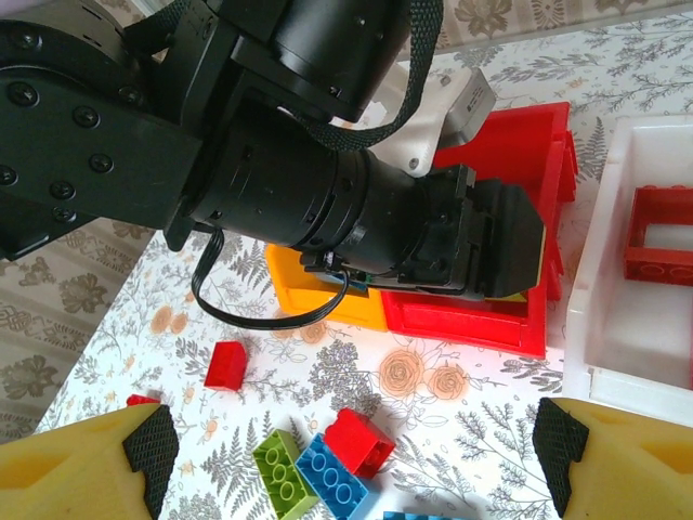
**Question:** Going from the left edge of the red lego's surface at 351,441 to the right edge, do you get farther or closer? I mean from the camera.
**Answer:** Closer

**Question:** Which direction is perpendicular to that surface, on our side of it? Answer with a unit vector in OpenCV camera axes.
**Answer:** (-0.51, -0.47, -0.72)

